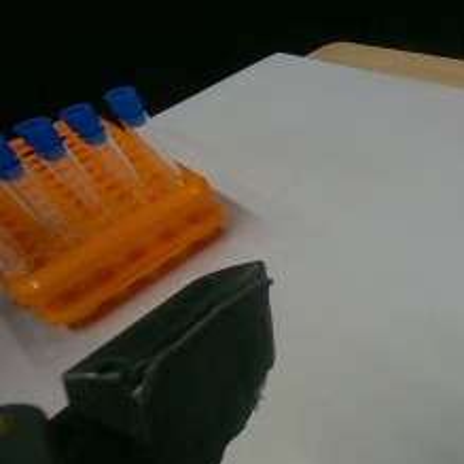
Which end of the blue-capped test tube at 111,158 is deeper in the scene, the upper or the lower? The lower end
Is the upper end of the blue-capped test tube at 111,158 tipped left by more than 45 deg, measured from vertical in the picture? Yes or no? No
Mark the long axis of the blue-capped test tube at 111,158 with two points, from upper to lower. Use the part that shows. 72,105 and 146,205
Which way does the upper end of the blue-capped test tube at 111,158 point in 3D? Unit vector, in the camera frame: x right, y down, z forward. (-0.31, -0.63, -0.71)
